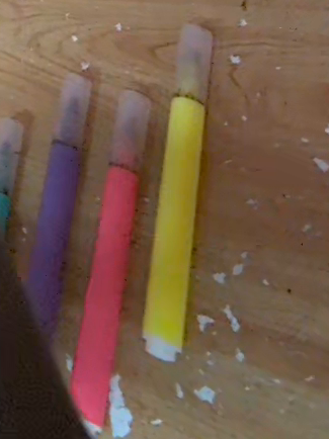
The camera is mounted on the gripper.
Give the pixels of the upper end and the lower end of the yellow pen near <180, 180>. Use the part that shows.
<196, 25> and <161, 359>
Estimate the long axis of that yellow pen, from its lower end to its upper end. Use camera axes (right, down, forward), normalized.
x=0.21, y=-0.96, z=0.19
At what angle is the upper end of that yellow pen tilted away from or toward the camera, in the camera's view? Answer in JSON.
{"direction": "away", "degrees": 14}
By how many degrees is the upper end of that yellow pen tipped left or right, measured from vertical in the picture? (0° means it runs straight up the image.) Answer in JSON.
{"direction": "right", "degrees": 6}
